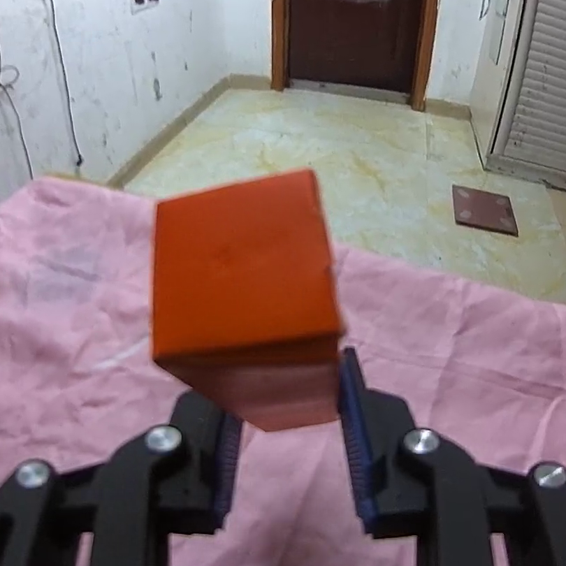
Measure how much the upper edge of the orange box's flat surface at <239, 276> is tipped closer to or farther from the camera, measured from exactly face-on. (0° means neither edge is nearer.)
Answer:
Farther by 20 degrees
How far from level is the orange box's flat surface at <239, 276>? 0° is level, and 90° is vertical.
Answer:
25 degrees
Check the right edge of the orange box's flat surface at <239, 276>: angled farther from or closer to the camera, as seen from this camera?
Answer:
Closer
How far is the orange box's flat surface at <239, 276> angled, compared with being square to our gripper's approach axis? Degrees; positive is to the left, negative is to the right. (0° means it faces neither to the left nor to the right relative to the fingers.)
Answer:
8
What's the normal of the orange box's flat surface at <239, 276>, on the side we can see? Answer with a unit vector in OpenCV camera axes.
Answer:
[-0.13, -0.32, -0.94]
